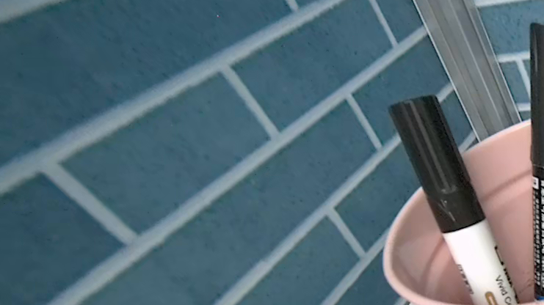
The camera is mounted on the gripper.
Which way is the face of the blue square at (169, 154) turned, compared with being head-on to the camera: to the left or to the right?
Right.
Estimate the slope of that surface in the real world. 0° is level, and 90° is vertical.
89°.
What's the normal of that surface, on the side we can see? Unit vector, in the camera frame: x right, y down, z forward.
[0.61, -0.12, -0.78]
